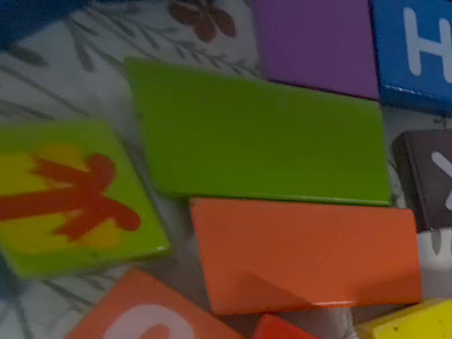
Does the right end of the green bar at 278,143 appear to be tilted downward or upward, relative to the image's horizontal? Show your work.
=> Ends: right 389,159; left 138,123
Result: downward
